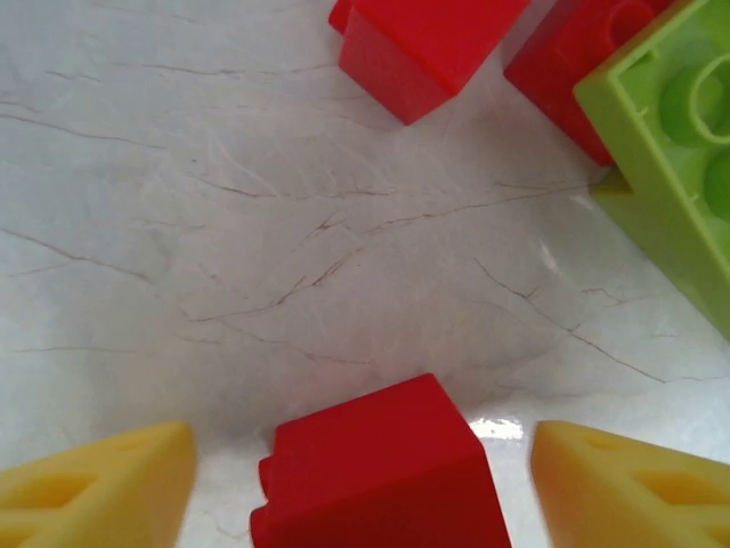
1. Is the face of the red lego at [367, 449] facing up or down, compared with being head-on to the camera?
Up.
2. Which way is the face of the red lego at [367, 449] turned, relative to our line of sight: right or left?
Left.
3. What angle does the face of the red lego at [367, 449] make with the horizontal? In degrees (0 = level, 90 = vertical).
87 deg.
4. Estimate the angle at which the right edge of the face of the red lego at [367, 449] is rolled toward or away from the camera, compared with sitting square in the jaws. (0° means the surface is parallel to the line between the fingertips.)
17 deg toward.
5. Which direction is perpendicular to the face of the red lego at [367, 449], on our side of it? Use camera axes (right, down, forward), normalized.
[-0.30, -0.94, -0.17]
